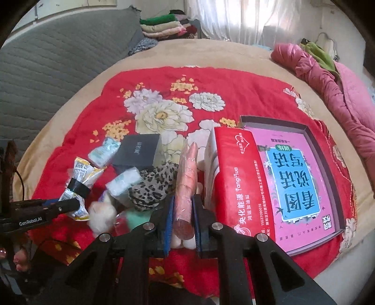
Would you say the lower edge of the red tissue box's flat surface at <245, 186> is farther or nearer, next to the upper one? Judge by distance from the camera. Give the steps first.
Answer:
Normal (right, down, forward): x=0.03, y=-0.61, z=-0.79
Result: nearer
